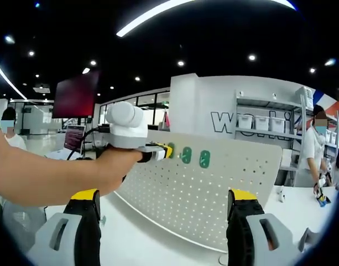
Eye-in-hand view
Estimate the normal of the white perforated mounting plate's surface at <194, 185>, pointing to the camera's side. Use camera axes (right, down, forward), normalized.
(-0.57, -0.01, -0.82)
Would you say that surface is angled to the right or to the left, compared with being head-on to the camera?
Left.
